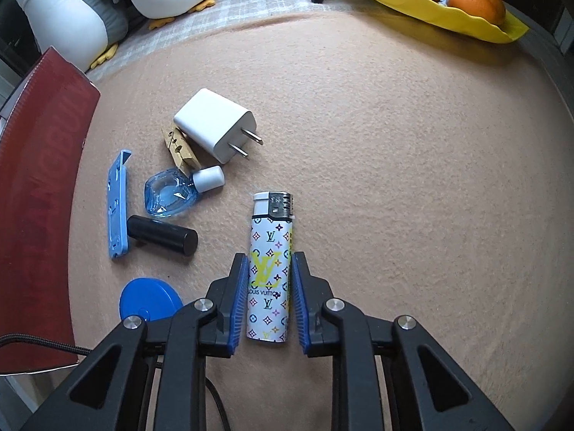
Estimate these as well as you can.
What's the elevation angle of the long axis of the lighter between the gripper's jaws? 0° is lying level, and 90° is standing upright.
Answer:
2°
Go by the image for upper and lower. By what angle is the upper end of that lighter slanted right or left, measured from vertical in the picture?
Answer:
2° right
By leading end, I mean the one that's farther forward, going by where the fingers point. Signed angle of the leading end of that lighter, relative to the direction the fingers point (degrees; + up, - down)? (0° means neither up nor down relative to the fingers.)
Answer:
59
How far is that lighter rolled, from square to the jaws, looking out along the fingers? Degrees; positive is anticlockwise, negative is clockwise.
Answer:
-2
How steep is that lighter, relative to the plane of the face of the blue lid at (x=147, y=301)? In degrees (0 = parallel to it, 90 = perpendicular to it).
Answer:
3°
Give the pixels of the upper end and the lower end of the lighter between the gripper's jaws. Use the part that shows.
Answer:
(x=272, y=191) and (x=266, y=341)
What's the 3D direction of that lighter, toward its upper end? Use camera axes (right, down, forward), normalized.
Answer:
[0.02, -0.98, 0.21]
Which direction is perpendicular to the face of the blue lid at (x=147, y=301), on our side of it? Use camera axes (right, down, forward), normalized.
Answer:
[-0.04, -0.26, -0.96]
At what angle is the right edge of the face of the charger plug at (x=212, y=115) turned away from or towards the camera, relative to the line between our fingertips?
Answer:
10° towards the camera
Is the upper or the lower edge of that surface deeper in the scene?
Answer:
The upper edge
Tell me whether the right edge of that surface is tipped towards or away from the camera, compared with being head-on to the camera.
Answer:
Towards the camera
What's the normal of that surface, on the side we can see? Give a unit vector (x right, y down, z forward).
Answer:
[-0.09, -0.24, -0.97]
